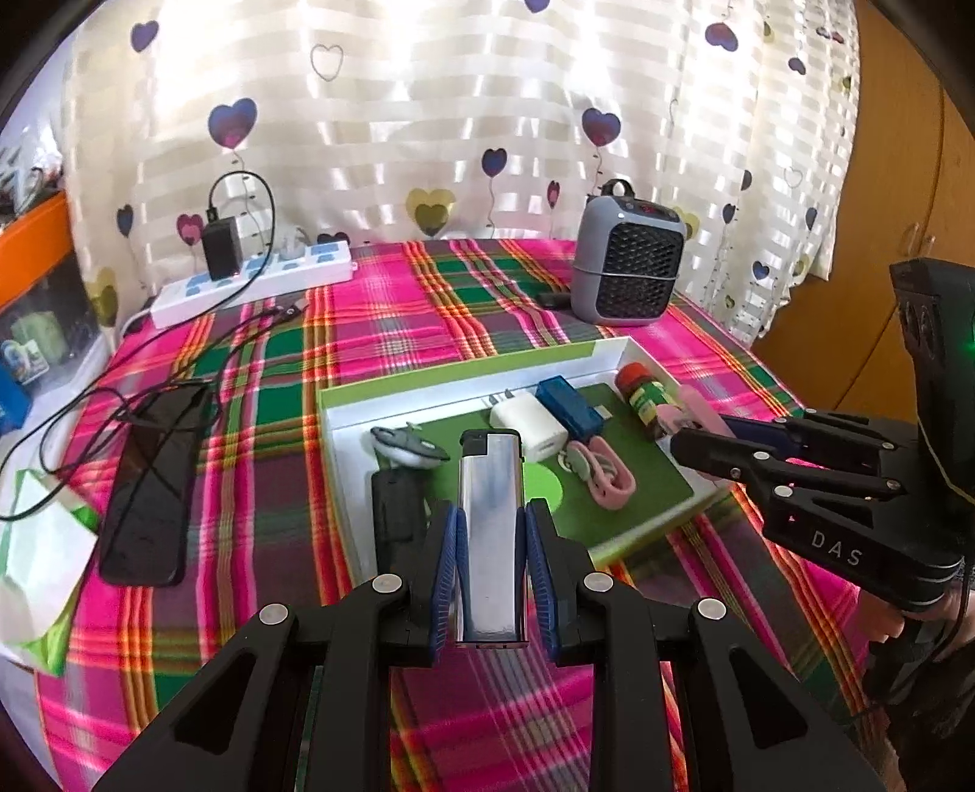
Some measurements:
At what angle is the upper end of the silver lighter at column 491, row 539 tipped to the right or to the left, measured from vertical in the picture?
0 degrees
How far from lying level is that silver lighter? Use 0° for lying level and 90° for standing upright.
13 degrees
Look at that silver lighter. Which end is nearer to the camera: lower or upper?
lower
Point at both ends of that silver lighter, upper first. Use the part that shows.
column 491, row 429 and column 491, row 647
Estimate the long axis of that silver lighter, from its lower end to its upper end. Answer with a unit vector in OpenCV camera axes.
x=0.00, y=-0.82, z=0.57
